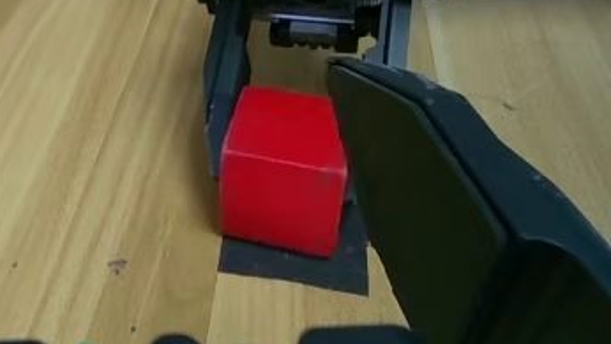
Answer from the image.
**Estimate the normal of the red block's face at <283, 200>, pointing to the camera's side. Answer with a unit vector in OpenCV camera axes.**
[-0.14, 0.61, -0.78]

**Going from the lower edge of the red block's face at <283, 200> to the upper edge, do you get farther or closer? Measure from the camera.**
closer

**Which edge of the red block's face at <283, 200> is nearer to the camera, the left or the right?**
right

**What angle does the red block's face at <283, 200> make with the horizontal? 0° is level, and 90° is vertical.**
85°

